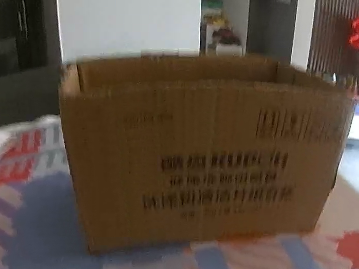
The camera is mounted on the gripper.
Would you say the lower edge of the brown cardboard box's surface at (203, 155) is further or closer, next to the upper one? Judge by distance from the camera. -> Further
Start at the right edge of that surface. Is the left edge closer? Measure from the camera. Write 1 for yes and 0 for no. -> 1
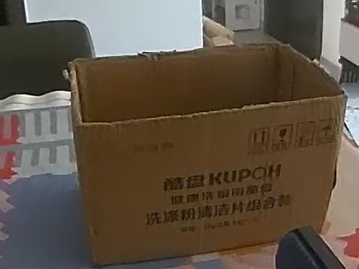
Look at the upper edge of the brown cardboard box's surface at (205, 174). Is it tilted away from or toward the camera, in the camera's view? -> Toward
